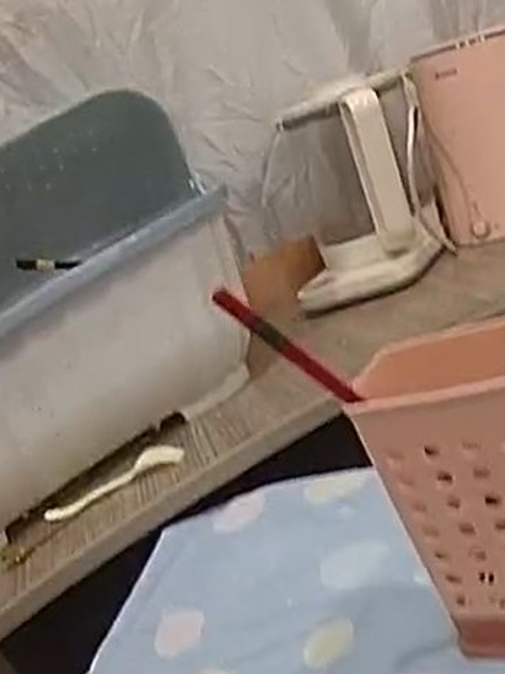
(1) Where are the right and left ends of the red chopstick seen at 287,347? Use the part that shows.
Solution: 361,405 and 214,290
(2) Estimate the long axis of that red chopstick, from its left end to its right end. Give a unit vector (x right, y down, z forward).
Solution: (0.77, 0.58, 0.26)
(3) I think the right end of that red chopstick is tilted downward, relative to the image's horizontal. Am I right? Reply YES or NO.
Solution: YES
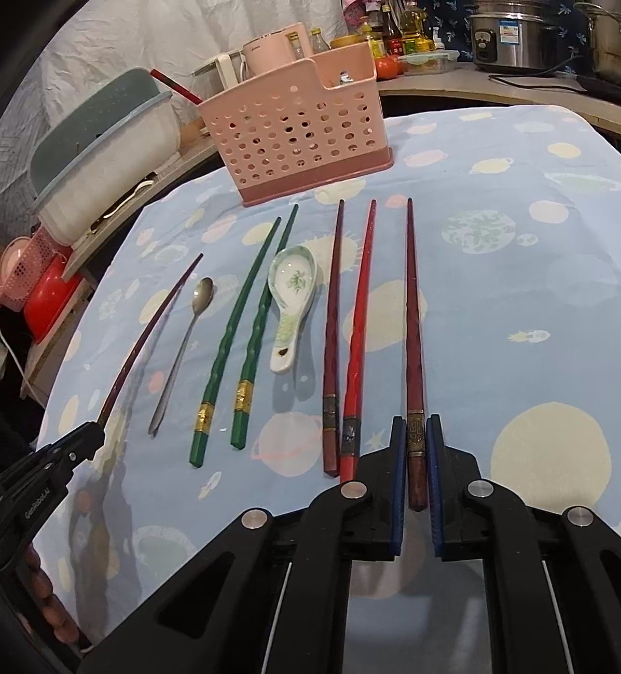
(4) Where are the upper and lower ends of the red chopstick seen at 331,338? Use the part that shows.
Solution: 341,199 and 332,476
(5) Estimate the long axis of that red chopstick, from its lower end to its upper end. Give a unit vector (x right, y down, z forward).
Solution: (0.06, -0.79, 0.62)
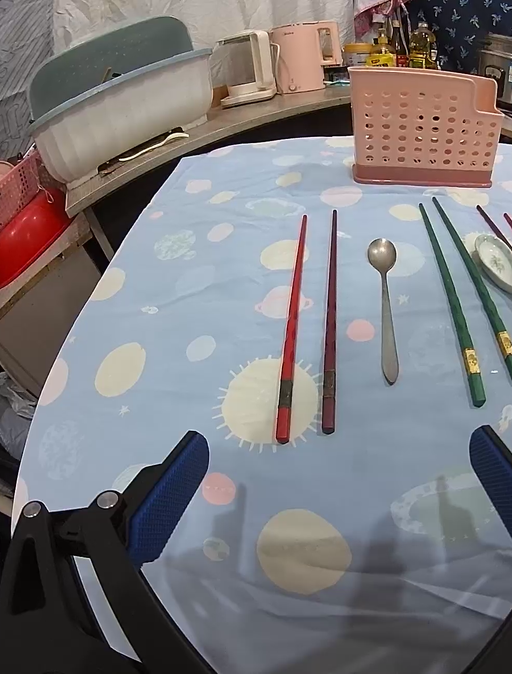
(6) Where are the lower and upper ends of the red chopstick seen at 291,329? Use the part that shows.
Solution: 281,443 and 305,214
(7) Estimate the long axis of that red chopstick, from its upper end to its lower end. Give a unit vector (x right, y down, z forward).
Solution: (-0.15, 0.77, -0.62)
